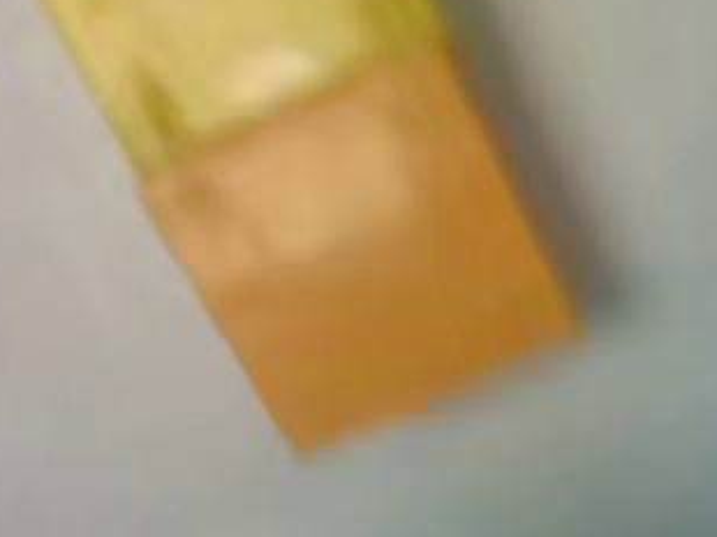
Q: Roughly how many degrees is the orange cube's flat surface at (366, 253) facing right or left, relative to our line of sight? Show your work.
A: Normal (right, down, forward): x=-0.10, y=0.15, z=-0.98
Result: 5° left.
